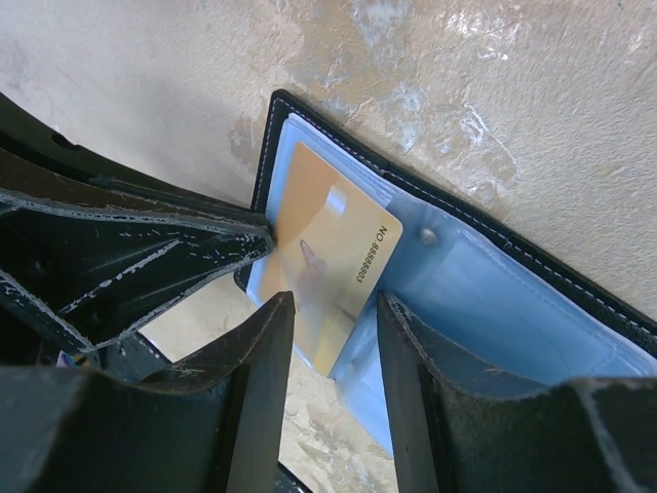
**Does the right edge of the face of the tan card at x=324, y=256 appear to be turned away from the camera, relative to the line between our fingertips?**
Nope

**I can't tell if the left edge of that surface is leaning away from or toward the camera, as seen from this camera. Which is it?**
Away

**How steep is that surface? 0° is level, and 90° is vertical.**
4°

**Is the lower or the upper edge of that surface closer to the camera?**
Upper

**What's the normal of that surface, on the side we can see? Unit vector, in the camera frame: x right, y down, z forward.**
[-0.69, 0.27, -0.67]

